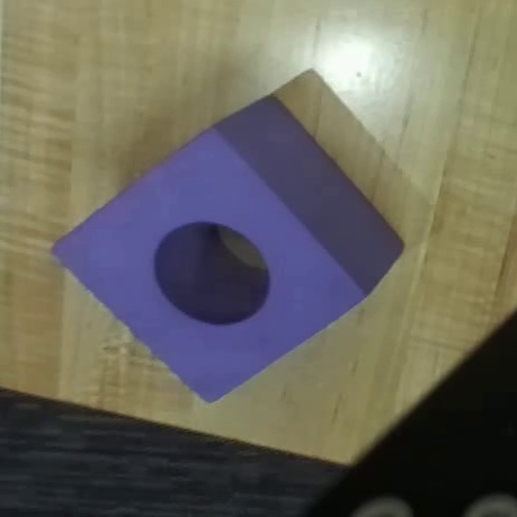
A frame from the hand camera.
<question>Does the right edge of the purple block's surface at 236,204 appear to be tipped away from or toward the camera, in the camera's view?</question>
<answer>toward</answer>
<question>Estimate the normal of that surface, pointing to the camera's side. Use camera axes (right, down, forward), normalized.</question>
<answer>[-0.48, 0.40, -0.78]</answer>
